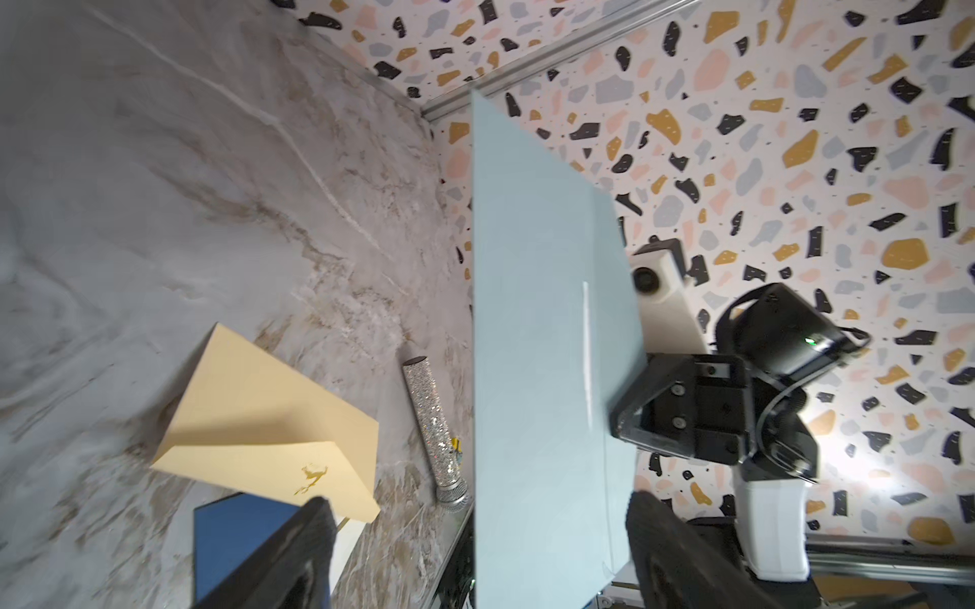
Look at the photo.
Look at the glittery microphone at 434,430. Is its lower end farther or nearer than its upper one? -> farther
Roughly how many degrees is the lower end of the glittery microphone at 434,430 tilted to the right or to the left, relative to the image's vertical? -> right by 16°
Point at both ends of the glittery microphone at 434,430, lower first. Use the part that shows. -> 458,511 and 413,358
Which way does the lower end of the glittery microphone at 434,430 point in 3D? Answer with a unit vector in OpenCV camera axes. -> [0.27, 0.96, 0.10]
